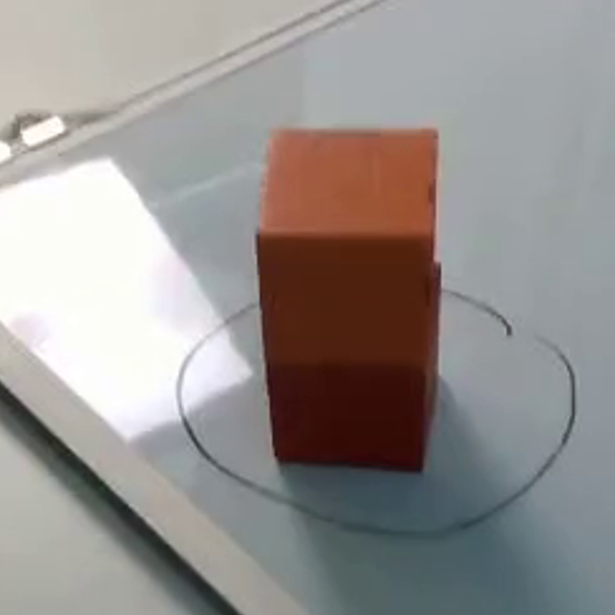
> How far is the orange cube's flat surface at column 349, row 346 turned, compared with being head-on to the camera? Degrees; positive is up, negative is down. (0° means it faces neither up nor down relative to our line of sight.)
-46
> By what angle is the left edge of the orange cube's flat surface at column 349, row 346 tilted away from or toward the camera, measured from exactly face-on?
3° away
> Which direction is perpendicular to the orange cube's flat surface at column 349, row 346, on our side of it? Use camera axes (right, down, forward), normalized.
x=-0.05, y=0.70, z=-0.72
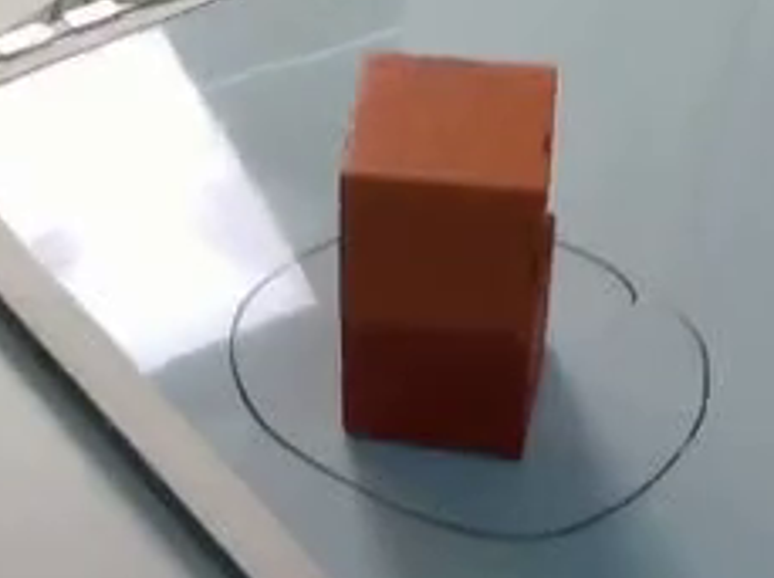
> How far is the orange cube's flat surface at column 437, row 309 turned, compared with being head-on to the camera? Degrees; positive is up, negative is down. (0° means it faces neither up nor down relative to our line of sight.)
-47
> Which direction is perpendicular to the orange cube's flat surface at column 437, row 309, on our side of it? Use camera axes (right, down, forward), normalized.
x=-0.11, y=0.72, z=-0.69
